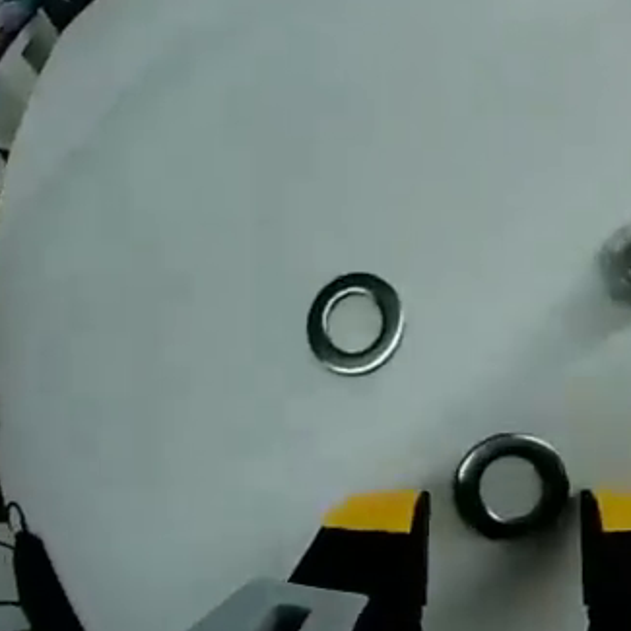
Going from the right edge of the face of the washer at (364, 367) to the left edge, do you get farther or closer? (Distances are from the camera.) farther
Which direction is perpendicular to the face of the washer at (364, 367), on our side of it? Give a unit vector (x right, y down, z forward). [-0.43, -0.25, -0.87]
